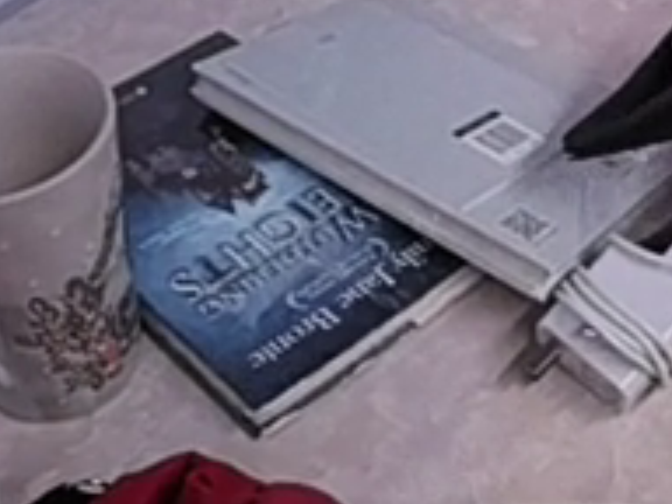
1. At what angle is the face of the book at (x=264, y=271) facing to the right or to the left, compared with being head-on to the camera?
Left by 5 degrees
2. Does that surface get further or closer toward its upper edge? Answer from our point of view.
Further
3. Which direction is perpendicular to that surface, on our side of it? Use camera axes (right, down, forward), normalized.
(-0.03, -0.68, -0.73)
